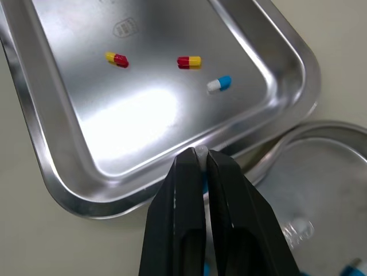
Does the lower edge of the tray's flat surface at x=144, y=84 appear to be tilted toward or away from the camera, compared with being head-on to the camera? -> toward
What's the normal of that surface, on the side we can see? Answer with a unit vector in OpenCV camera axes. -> x=-0.05, y=-0.30, z=-0.95
